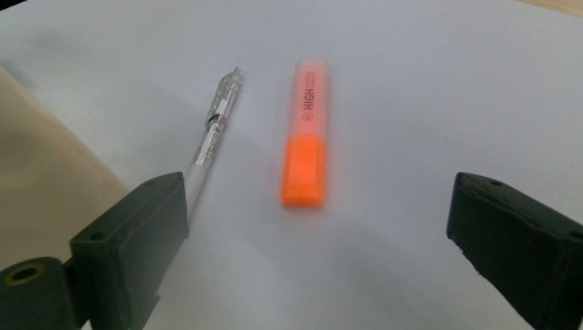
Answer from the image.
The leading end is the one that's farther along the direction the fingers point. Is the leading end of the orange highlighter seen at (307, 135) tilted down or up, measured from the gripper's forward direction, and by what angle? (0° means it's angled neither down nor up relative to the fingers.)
41° up

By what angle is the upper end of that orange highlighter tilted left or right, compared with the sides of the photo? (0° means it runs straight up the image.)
6° right

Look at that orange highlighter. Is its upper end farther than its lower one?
yes

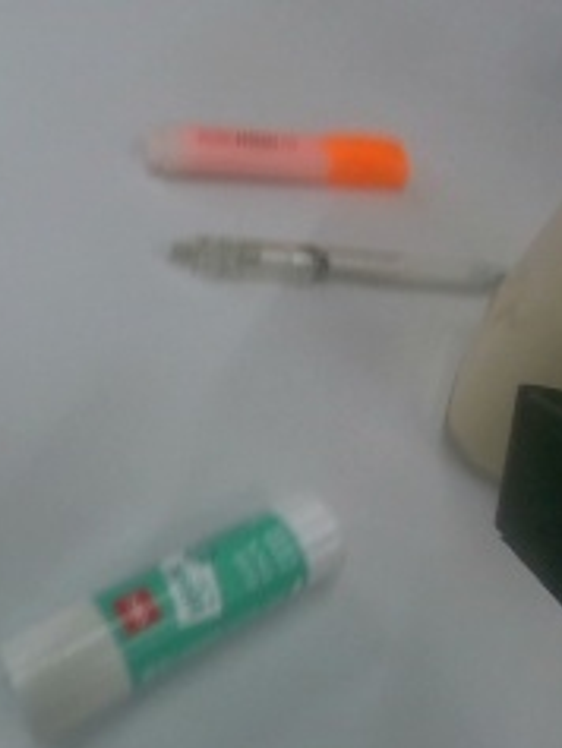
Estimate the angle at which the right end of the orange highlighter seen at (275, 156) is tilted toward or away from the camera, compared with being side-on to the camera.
19° away

